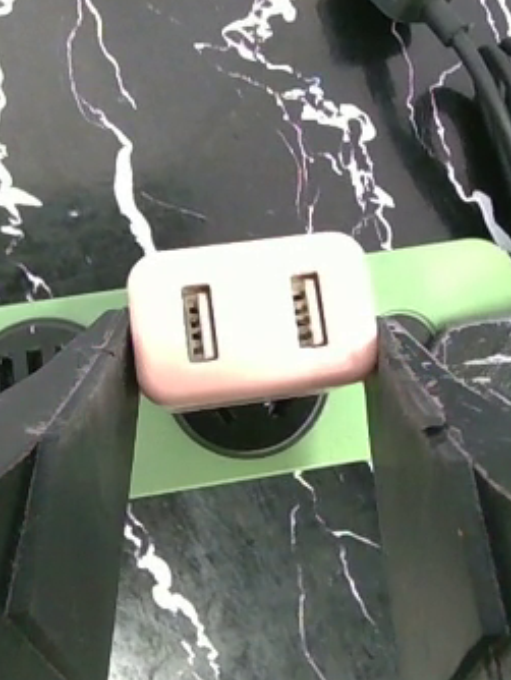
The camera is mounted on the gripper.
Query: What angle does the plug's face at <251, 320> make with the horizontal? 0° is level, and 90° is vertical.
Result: 26°
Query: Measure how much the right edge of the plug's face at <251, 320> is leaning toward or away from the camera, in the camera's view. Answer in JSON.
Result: {"direction": "toward", "degrees": 4}
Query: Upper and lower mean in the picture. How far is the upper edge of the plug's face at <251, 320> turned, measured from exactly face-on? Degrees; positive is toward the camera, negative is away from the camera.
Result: -2
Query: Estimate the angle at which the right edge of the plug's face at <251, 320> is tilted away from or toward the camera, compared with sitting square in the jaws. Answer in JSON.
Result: {"direction": "toward", "degrees": 3}
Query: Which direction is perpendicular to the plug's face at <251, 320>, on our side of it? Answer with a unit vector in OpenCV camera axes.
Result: x=-0.06, y=-0.01, z=-1.00
